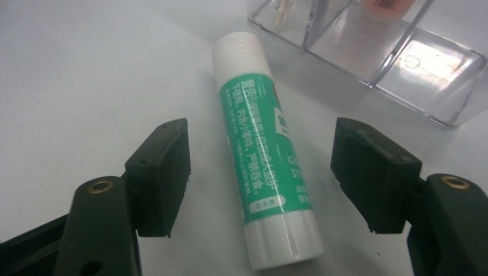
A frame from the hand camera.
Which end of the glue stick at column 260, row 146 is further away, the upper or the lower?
upper
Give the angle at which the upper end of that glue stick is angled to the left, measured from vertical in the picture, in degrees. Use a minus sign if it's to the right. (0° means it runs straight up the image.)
14
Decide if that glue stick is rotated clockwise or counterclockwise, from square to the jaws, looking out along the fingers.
CCW
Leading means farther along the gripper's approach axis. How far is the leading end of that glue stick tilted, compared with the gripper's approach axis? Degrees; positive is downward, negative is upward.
-46
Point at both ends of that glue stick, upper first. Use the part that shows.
column 232, row 33 and column 290, row 263
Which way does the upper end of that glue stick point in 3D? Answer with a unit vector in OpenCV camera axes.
x=-0.20, y=-0.88, z=0.42
